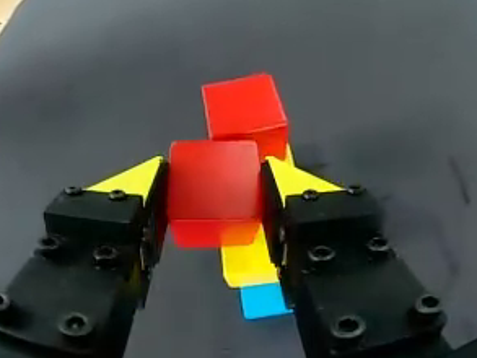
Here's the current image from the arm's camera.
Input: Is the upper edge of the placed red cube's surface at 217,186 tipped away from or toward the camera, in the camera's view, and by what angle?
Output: away by 21 deg
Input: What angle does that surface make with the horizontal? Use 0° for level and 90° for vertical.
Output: 8 deg
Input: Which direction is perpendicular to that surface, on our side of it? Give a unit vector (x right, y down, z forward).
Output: x=0.01, y=-0.39, z=-0.92
